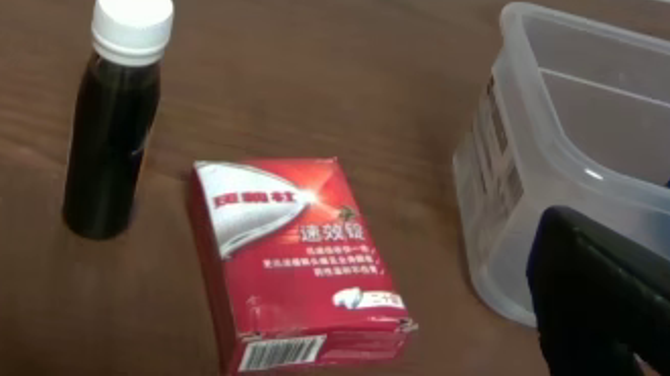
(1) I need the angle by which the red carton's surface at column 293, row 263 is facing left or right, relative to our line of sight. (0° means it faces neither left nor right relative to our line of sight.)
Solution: 16 deg right
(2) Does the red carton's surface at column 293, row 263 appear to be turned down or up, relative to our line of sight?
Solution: Up
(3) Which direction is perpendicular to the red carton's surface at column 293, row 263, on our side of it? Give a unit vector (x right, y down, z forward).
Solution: x=0.27, y=-0.64, z=-0.72
